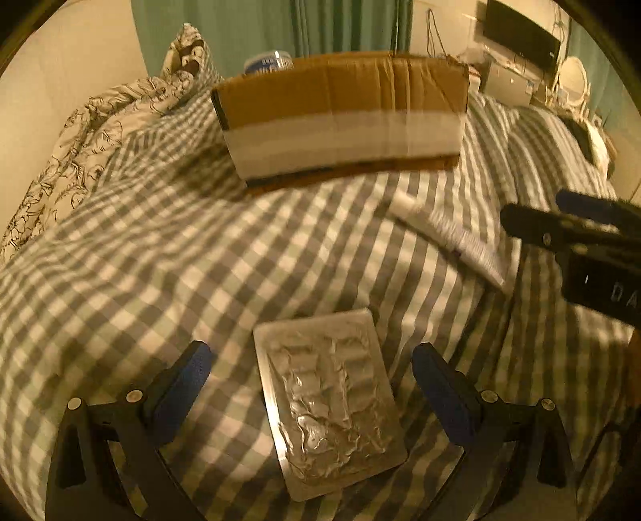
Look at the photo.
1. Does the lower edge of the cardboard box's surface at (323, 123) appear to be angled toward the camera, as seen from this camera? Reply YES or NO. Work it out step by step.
Normal (right, down, forward): [0.09, 0.75, -0.65]
Result: NO
